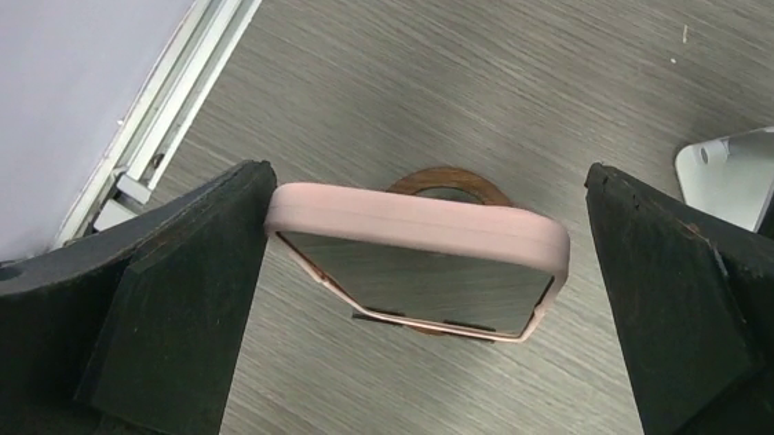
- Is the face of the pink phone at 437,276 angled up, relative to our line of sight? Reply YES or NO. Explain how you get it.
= Normal (right, down, forward): x=-0.20, y=0.94, z=-0.27
Result: NO
